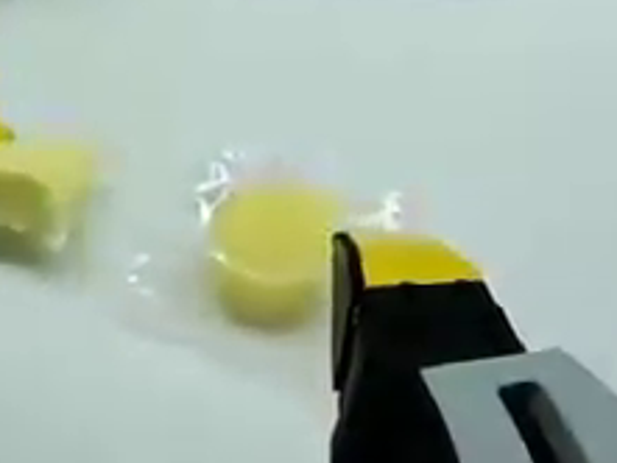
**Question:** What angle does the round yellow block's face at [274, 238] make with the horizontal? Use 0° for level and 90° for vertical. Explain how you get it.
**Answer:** Normal (right, down, forward): x=-0.02, y=-0.59, z=-0.81
Up: x=-0.02, y=-0.59, z=-0.81
Result: 0°

